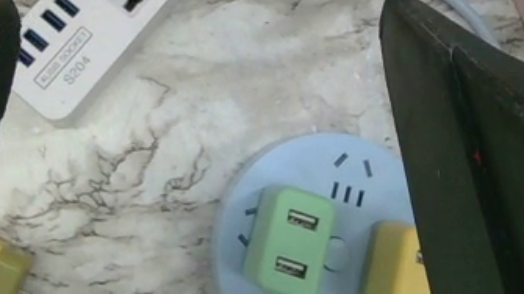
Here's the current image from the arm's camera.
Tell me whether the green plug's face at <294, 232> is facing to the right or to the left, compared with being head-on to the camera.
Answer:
right
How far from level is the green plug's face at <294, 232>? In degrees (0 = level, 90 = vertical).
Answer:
2 degrees
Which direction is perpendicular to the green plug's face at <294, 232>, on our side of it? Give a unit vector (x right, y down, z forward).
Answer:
(0.14, -0.06, -0.99)
